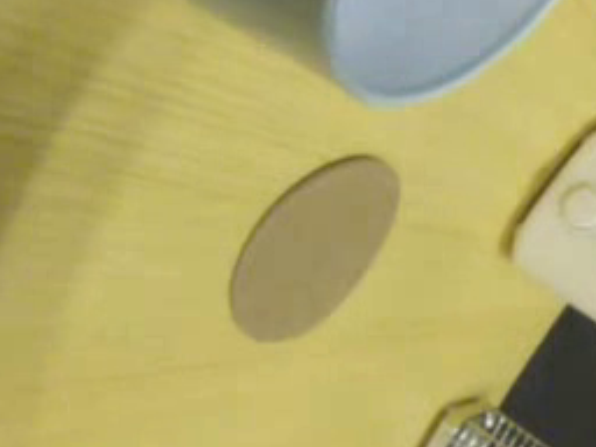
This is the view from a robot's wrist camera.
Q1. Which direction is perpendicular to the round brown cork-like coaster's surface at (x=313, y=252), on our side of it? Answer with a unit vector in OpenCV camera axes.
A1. x=0.62, y=0.52, z=-0.59

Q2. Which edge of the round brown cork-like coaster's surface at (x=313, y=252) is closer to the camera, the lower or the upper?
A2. Upper.

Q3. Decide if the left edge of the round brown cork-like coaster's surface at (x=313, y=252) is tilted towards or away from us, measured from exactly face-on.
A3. Towards.

